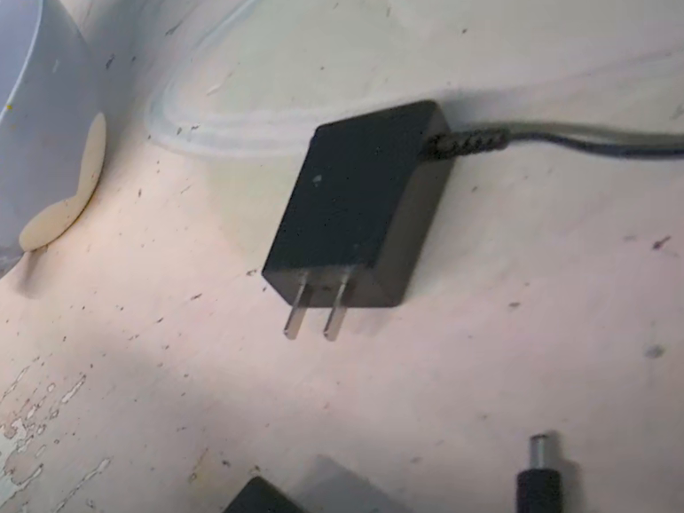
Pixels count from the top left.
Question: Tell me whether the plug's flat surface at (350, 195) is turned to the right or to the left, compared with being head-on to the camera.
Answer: To the left

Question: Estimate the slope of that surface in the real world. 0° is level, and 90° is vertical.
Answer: 1 deg

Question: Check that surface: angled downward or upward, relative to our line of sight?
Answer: Upward

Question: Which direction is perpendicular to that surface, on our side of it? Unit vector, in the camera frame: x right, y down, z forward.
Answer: x=-0.36, y=-0.51, z=-0.78

